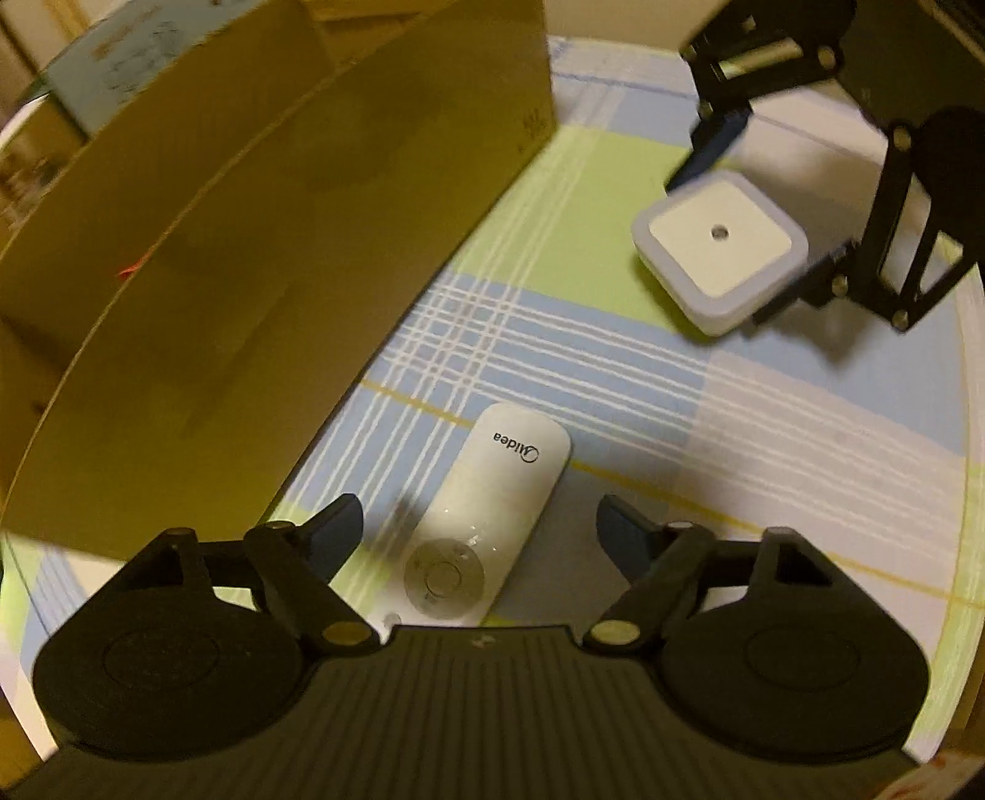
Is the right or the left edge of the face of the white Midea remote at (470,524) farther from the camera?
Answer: the left edge
